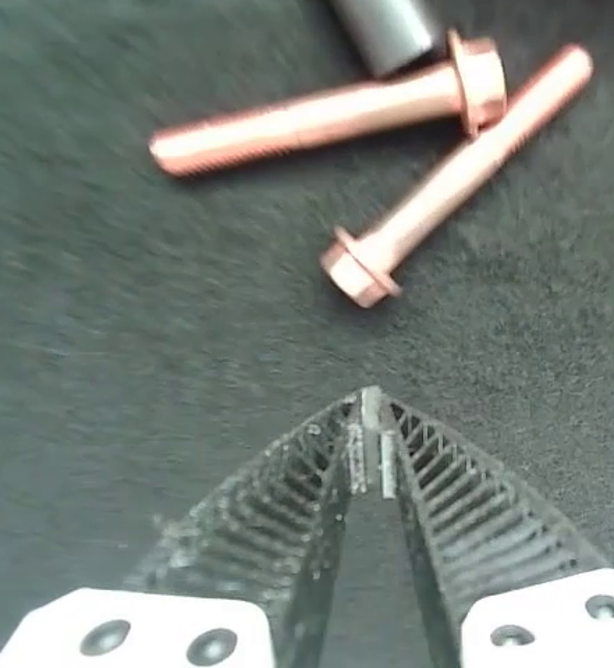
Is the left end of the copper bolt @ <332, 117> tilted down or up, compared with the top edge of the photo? Down.
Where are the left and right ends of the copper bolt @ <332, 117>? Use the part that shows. <153, 158> and <504, 77>
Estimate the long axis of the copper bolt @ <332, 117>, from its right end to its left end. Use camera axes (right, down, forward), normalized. [-0.95, 0.22, 0.22]
